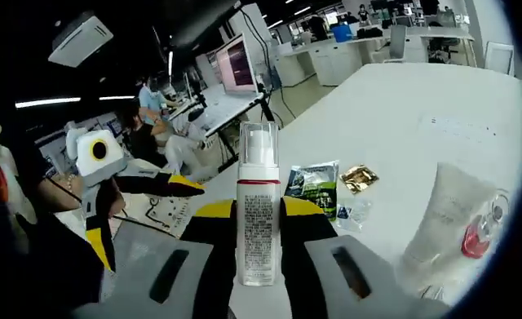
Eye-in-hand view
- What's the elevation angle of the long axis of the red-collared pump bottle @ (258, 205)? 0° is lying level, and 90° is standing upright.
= 42°.
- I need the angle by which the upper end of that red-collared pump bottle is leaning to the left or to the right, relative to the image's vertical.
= 0°.
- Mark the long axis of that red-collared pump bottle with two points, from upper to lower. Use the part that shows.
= (258, 122) and (259, 285)
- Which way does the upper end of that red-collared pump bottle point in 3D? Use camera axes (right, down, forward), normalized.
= (-0.01, -0.99, 0.13)
